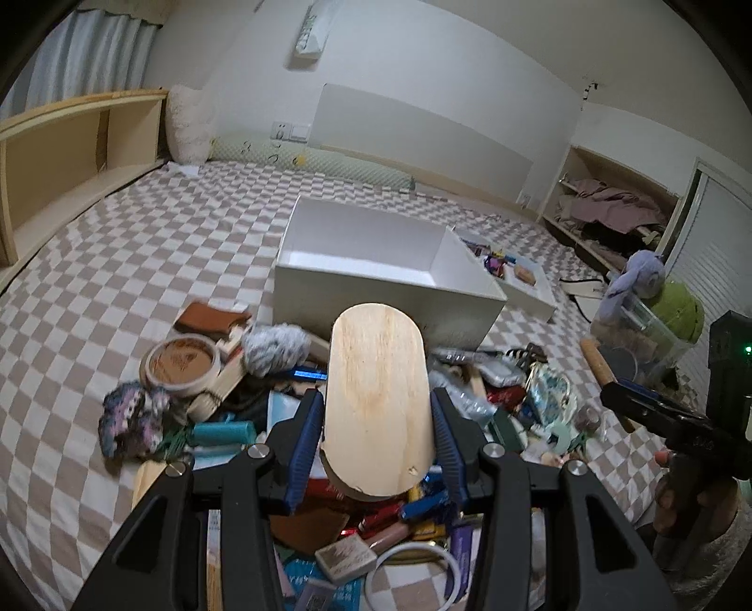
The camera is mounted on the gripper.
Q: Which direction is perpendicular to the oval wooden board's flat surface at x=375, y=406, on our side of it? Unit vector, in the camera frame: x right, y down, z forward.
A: x=0.18, y=-0.64, z=-0.75
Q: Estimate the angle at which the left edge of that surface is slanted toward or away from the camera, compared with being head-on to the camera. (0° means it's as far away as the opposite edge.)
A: Toward the camera by 11 degrees
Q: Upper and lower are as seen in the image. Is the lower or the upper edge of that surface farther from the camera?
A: The upper edge
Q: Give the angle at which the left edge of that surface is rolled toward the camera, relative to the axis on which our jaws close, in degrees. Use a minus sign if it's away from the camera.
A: 9
